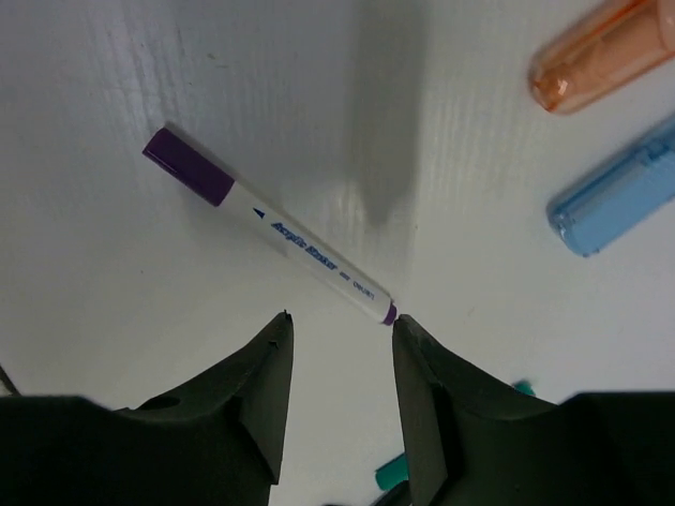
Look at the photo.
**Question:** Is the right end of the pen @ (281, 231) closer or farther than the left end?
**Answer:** farther

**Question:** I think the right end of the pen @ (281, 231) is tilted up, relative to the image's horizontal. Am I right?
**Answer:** no

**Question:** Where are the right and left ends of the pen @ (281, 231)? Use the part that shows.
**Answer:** (397, 316) and (153, 136)

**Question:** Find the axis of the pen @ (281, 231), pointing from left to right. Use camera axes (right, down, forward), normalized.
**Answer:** x=0.72, y=0.55, z=0.42

